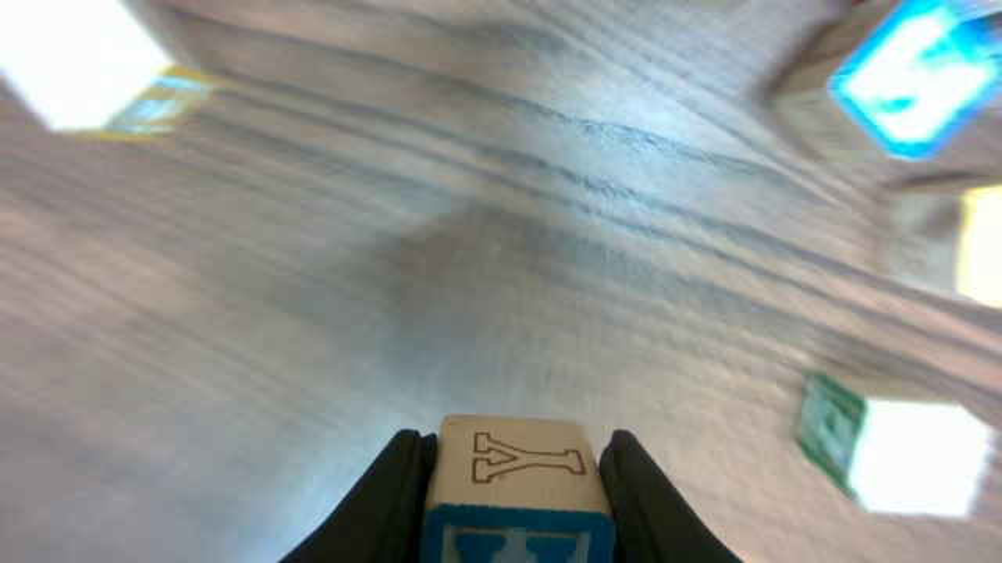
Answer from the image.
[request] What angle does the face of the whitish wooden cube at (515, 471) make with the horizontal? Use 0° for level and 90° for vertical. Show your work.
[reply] Normal (right, down, forward): (0.05, -0.97, -0.22)
Up: (0.01, 0.22, -0.98)
Result: 90 deg
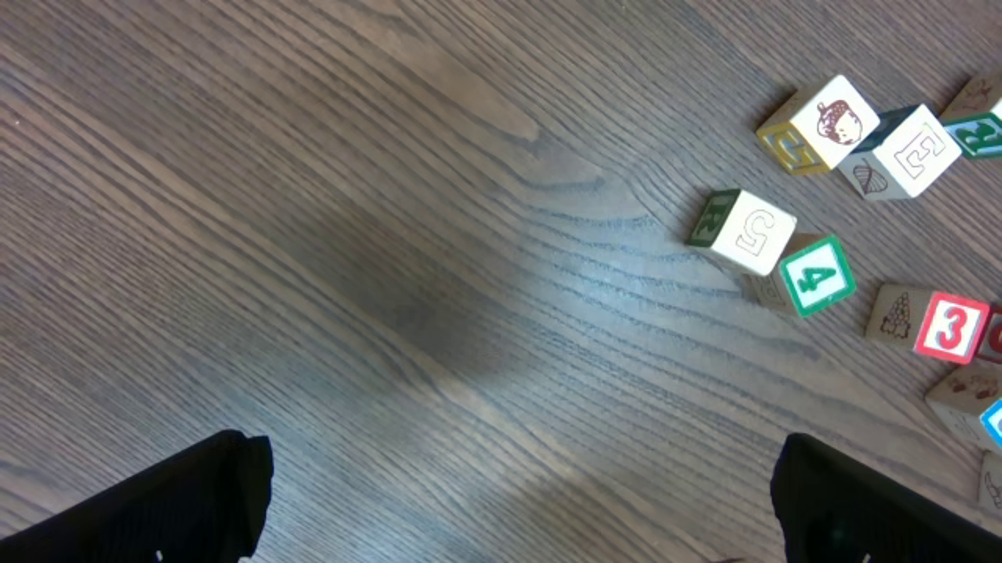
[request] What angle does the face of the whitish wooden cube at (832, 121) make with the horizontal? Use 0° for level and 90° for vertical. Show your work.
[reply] Normal (right, down, forward): (0.04, 0.09, -0.99)
Up: (0.05, 0.10, -0.99)
Result: 1 deg
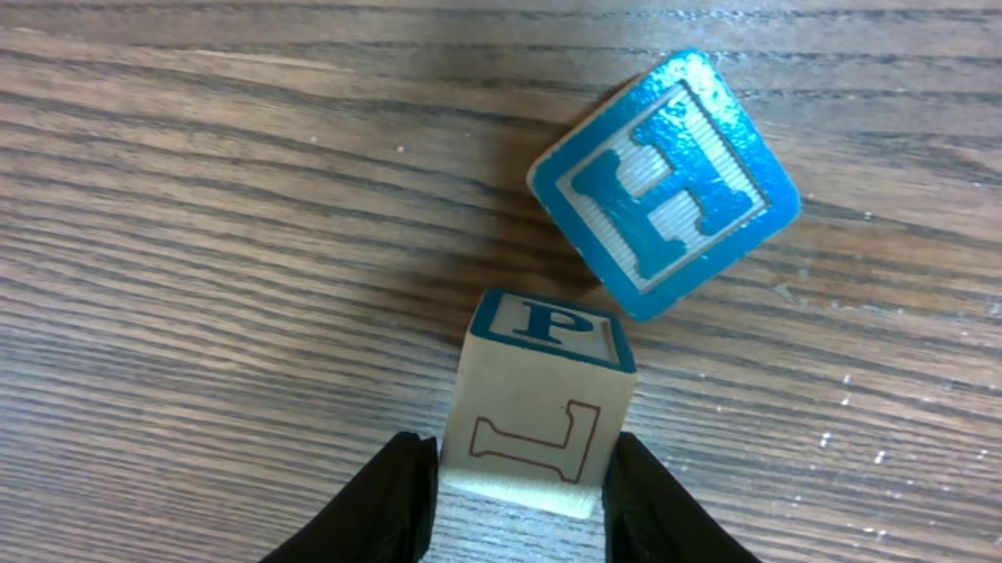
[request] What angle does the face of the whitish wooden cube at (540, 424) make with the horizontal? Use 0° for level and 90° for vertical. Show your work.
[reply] Normal (right, down, forward): (-0.07, 0.19, -0.98)
Up: (-0.10, 0.27, -0.96)
Result: 5 deg
